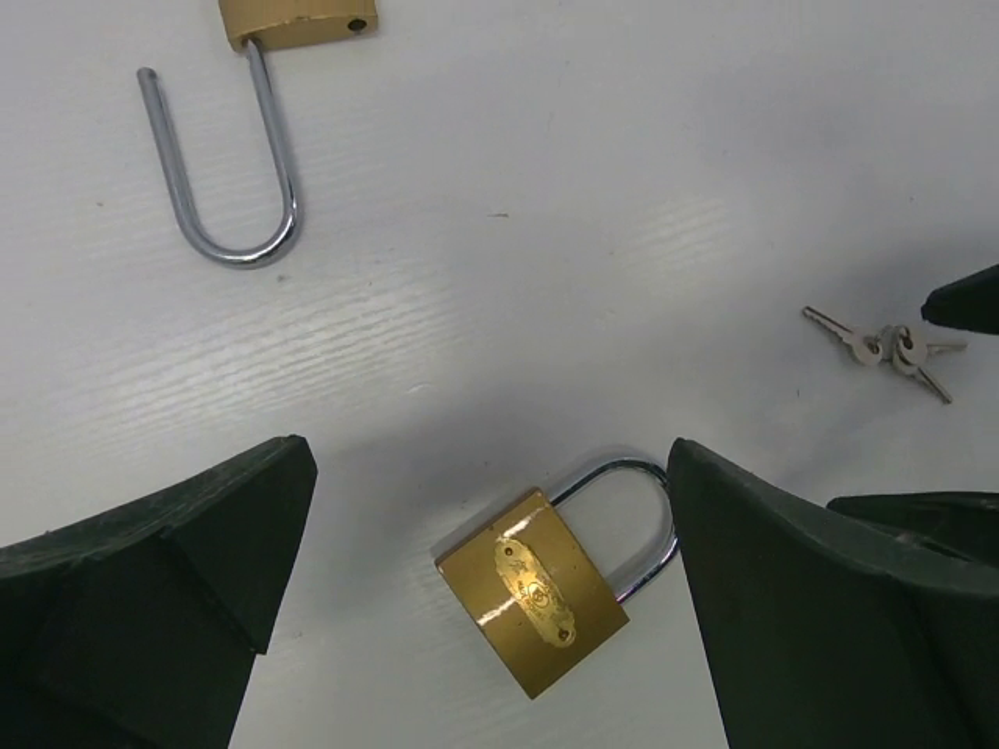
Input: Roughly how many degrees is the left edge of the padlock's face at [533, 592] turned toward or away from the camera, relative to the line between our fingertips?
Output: 12° toward the camera.
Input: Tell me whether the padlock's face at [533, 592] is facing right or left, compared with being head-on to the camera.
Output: Right.
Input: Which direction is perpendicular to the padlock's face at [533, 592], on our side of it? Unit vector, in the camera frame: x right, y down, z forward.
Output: [0.19, -0.06, -0.98]
